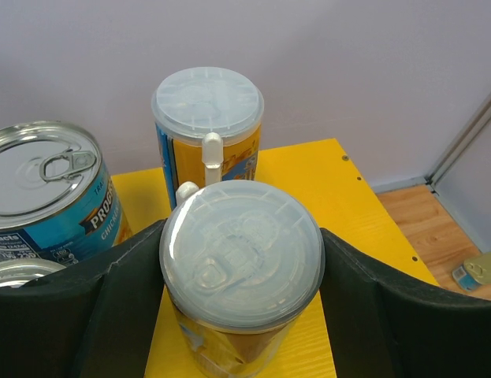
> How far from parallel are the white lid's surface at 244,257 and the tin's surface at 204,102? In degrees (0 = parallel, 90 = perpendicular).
1°
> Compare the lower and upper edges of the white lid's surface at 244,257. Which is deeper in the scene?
Upper
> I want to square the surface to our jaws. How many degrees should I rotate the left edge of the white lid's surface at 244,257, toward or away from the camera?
Turn it away from the camera by 3°
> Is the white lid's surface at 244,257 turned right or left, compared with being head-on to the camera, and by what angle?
Right by 3°
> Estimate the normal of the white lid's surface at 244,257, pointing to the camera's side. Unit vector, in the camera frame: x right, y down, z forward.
x=0.06, y=-0.57, z=-0.82
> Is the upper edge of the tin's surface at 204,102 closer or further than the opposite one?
Further
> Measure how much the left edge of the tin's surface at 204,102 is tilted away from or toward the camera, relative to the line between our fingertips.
Toward by 3°
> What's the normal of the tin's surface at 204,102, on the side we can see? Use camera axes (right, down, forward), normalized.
x=0.07, y=-0.59, z=-0.81
